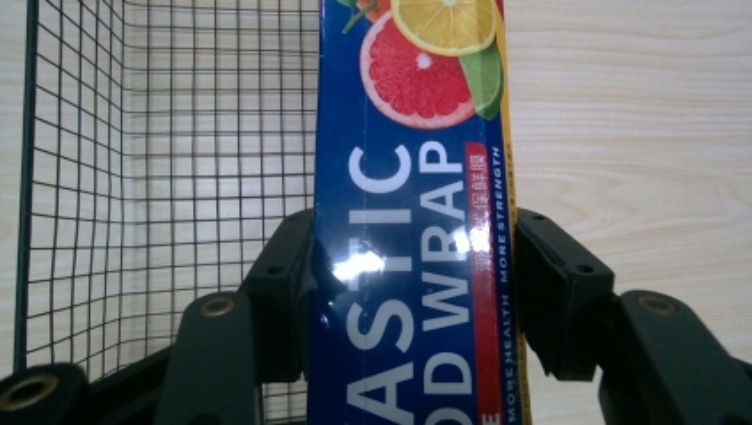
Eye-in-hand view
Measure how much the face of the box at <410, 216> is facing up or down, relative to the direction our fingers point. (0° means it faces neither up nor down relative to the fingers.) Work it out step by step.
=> Normal (right, down, forward): [0.09, -0.24, -0.97]
Fingers: [0.00, -0.30, 0.95]
Result: Up by 32°.
